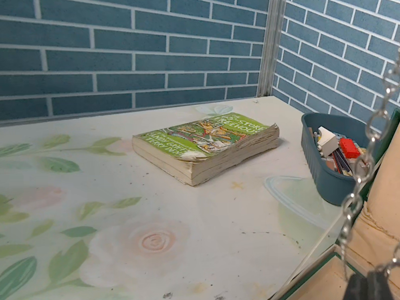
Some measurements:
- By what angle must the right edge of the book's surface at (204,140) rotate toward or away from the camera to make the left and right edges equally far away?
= Turn it toward the camera by 3 degrees.
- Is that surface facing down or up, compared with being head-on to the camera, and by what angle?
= Up by 63 degrees.
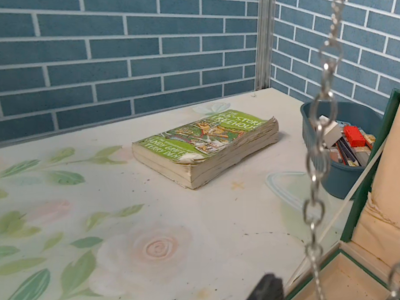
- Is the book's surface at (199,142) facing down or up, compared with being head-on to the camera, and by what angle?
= Up by 64 degrees.
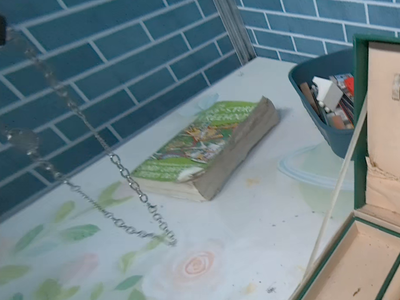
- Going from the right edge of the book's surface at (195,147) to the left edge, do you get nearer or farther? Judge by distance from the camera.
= Farther.
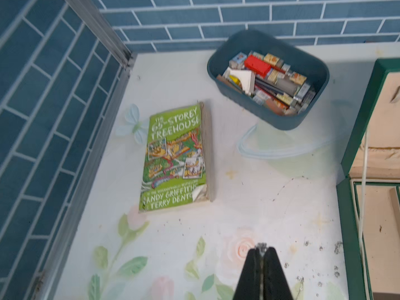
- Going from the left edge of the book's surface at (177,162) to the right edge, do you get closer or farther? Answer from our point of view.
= Closer.
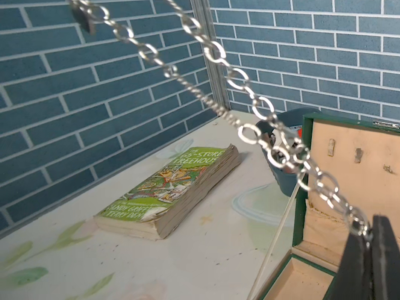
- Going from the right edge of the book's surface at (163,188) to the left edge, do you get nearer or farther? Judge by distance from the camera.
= Farther.
